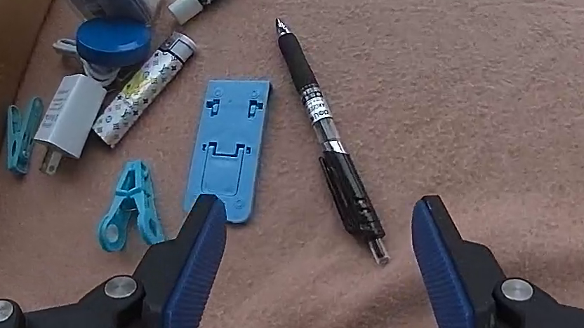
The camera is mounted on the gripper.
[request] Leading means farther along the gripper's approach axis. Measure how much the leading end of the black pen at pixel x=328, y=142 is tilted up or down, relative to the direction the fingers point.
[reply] up by 43 degrees
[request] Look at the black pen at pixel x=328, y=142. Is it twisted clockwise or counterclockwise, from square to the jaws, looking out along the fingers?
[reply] counterclockwise
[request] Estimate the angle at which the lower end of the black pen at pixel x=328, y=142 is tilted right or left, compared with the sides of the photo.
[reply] right by 22 degrees
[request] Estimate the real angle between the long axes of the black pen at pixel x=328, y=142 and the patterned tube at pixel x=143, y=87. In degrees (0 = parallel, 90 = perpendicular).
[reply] 56 degrees
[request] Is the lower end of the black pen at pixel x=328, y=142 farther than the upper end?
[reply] no
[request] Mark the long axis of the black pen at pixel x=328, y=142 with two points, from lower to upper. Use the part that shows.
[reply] x=378, y=267 and x=279, y=18
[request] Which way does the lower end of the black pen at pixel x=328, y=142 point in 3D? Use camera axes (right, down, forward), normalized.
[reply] (0.30, 0.87, -0.39)
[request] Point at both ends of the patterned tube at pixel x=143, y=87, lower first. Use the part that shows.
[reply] x=100, y=140 and x=188, y=36
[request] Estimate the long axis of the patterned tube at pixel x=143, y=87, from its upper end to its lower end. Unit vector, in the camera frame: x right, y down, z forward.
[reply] (-0.60, 0.79, -0.14)
